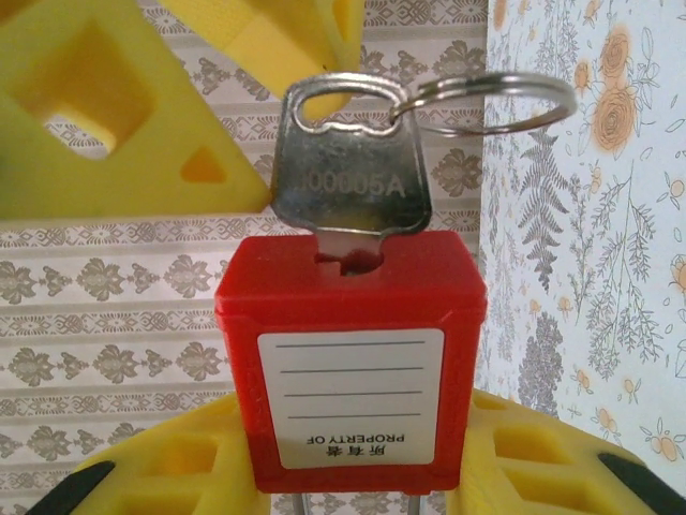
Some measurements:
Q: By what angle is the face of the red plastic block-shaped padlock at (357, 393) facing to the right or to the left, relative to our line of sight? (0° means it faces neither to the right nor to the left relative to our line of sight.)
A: right by 3°
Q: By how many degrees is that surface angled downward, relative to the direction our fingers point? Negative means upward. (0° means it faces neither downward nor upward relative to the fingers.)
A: 2
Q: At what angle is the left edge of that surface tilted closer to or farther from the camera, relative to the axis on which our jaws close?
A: closer by 1°
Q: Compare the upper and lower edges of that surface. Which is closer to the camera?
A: upper
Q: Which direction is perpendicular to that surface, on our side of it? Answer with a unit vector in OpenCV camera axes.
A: [0.00, 0.47, -0.88]
